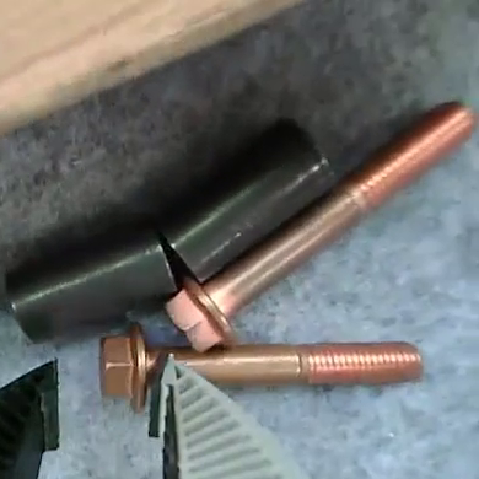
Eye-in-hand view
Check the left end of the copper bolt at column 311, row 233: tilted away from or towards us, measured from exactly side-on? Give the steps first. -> Ends: left column 180, row 331; right column 471, row 111
Axis, right to left (right, down, forward): x=-0.77, y=0.61, z=-0.18
Result: Towards.
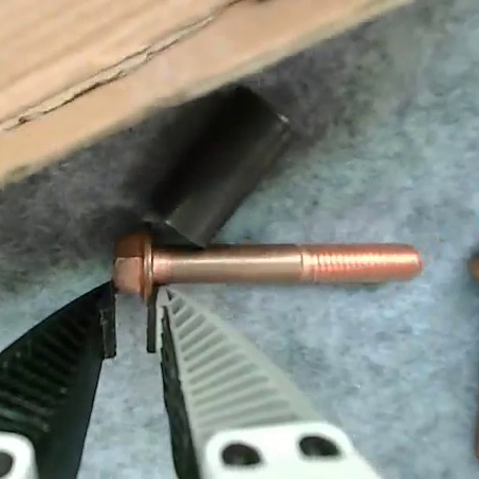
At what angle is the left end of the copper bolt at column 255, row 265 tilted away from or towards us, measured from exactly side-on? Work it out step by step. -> Ends: left column 113, row 269; right column 421, row 261
Axis, right to left (right, down, forward): x=-0.98, y=0.03, z=-0.20
Result: 15° towards.
